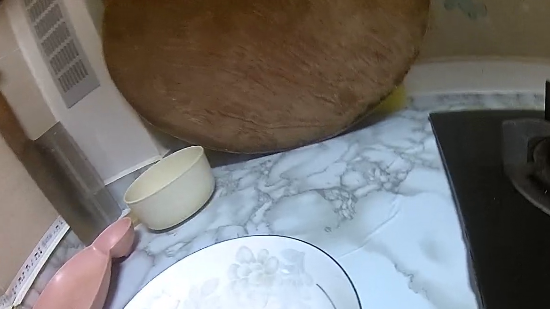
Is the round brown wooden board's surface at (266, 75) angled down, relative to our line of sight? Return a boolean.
true

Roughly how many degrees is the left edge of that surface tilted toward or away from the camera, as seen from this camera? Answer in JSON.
{"direction": "away", "degrees": 8}

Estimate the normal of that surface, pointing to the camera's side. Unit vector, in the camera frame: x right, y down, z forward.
x=-0.10, y=0.47, z=-0.88

